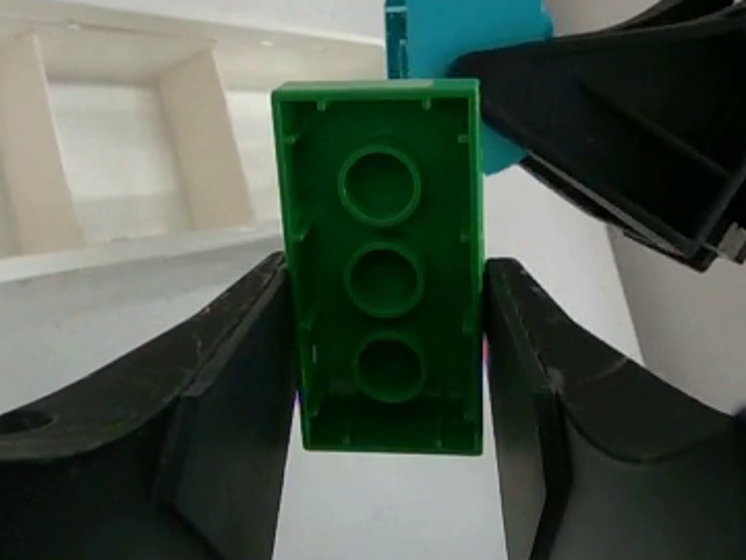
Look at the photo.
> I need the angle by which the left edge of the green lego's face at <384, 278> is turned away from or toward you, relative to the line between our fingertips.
away by 5°
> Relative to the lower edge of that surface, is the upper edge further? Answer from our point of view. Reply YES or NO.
NO
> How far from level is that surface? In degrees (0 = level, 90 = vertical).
69°
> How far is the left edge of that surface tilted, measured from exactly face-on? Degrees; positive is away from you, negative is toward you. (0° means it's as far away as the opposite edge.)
9
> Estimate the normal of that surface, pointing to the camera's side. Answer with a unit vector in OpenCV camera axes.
(-0.17, 0.31, -0.94)
